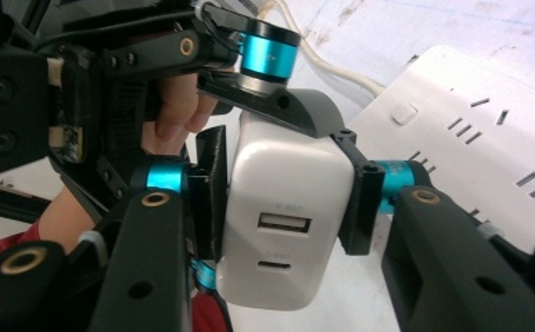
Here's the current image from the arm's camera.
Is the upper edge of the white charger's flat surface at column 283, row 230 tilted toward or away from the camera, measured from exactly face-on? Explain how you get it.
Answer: Normal (right, down, forward): (0.03, 0.34, -0.94)
Result: toward the camera
